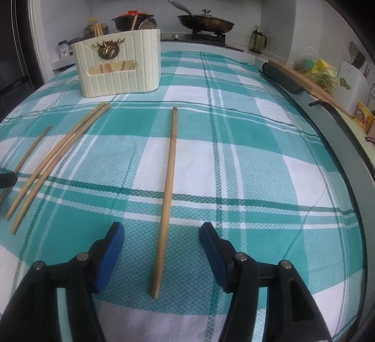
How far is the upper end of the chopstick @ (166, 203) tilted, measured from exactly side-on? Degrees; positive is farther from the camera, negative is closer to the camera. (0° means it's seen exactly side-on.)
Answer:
41
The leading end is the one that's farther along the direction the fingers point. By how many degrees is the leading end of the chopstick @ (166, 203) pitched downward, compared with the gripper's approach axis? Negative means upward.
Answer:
-40
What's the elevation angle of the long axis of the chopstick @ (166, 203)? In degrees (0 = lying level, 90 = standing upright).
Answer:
0°
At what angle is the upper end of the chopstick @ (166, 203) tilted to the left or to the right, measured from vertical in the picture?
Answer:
6° right
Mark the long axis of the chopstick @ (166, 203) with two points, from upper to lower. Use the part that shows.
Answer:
(176, 106) and (155, 298)
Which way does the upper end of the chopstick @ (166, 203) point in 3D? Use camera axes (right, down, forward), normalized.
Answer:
(0.01, -0.77, 0.64)
